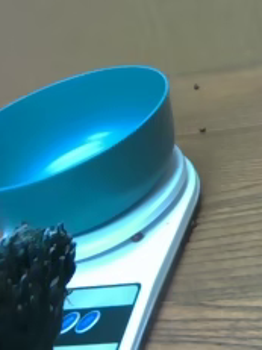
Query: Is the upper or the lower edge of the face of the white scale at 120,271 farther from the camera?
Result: Upper
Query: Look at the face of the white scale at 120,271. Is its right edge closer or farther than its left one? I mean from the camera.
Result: Closer
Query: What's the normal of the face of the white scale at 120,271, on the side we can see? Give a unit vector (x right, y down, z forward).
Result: x=-0.37, y=-0.74, z=-0.56
